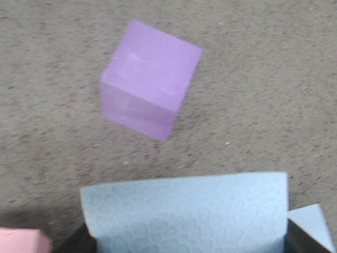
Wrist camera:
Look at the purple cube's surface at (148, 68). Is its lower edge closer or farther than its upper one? Closer
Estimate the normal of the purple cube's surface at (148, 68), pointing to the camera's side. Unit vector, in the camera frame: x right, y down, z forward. [0.16, -0.40, -0.90]
